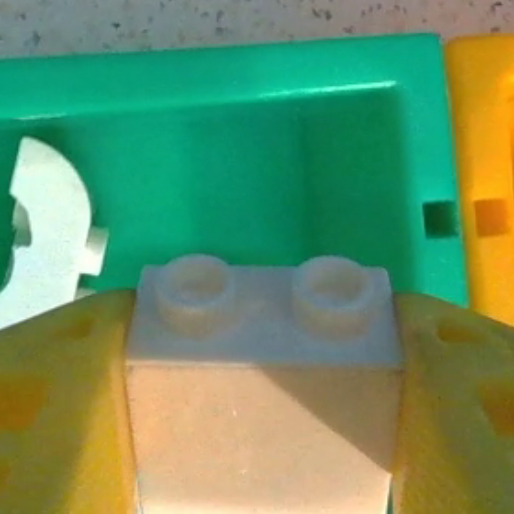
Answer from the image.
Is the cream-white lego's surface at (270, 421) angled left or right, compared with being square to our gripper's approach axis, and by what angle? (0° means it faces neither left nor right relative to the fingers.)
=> 1° left
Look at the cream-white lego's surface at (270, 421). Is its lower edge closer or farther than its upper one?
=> farther
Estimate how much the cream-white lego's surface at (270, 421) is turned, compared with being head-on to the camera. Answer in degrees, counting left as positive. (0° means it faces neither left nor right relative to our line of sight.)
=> 2
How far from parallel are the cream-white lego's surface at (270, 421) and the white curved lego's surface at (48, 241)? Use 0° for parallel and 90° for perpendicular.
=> 33°
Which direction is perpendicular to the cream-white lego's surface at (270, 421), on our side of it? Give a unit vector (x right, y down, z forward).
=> [-0.04, 0.64, -0.77]
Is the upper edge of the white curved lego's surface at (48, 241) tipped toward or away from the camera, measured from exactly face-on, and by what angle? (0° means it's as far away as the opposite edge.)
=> 8° toward
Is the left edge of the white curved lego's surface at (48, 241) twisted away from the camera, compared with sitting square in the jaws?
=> no
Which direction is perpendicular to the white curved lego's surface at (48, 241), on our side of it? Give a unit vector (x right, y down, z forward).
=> [0.19, 0.15, -0.97]
